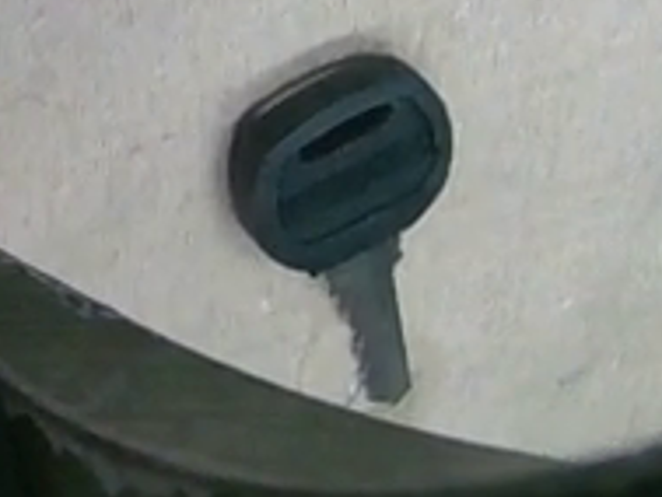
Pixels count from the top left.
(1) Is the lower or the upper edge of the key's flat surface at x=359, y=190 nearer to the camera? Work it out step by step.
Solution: Normal (right, down, forward): x=0.57, y=0.56, z=-0.60
Result: The upper edge.
